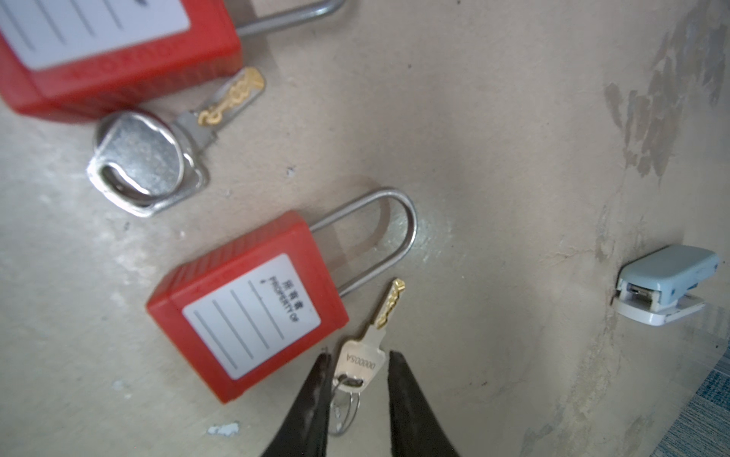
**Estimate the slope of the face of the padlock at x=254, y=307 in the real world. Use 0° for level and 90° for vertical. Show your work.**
Normal (right, down, forward): (0.41, 0.24, -0.88)
Up: (0.42, 0.24, -0.88)
Result: 0 degrees.

